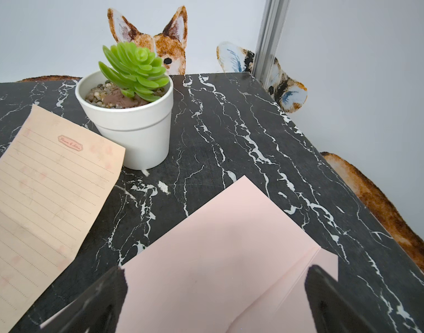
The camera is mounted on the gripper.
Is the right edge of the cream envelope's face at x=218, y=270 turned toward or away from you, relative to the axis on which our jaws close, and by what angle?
6 degrees away.
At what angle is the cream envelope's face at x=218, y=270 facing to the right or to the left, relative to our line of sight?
7 degrees right.
